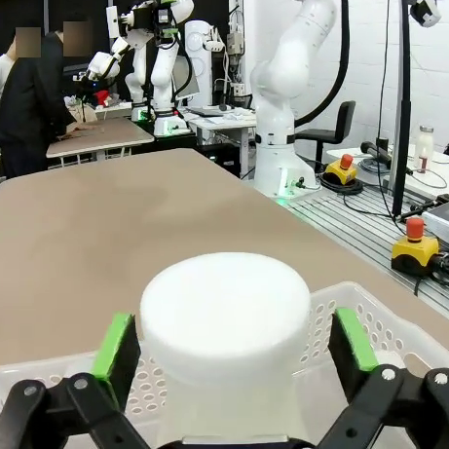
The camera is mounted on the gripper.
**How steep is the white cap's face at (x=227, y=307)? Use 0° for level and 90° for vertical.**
5 degrees.

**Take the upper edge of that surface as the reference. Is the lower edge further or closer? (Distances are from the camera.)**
Closer.

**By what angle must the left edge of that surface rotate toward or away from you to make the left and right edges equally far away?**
Turn it toward me by 6 degrees.

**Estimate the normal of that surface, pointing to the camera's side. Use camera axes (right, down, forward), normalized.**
(-0.07, -0.88, -0.47)

